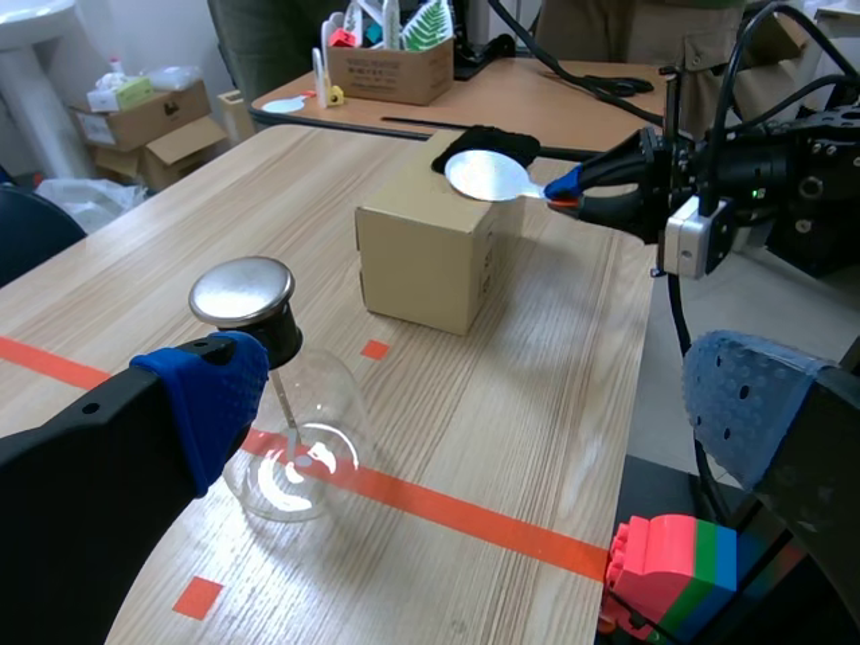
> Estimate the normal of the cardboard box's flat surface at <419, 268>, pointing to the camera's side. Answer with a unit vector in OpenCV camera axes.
x=-0.38, y=0.60, z=-0.70
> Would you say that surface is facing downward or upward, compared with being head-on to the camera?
downward
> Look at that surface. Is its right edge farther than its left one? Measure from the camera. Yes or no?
no
